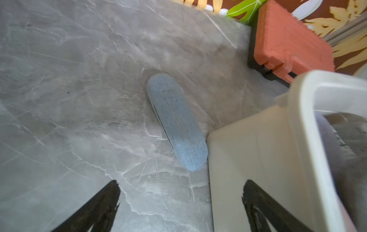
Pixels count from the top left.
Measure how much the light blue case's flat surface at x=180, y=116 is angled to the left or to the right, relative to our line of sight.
right by 27 degrees
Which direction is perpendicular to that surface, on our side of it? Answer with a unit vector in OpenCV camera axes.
x=0.46, y=-0.30, z=-0.84
